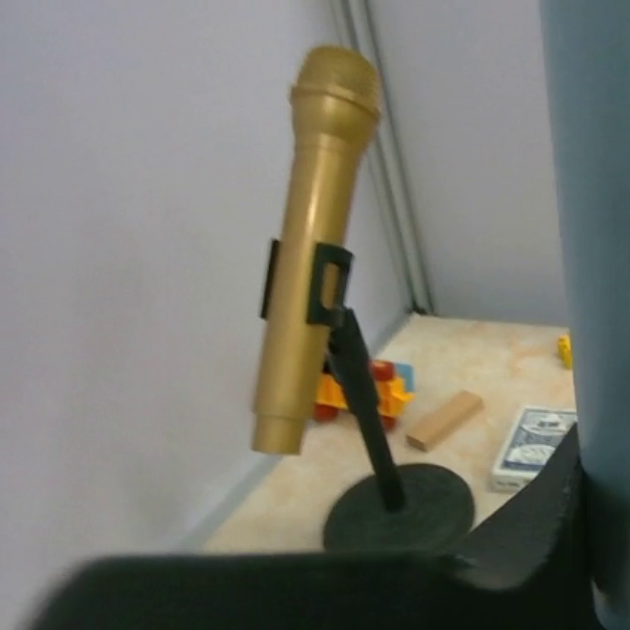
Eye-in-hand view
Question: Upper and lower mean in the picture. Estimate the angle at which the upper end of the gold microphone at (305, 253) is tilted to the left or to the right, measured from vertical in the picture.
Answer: 10 deg right

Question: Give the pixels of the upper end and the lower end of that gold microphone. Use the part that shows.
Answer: (342, 47) and (270, 452)

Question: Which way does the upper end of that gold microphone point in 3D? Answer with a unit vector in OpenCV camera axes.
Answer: x=0.17, y=-0.99, z=0.04

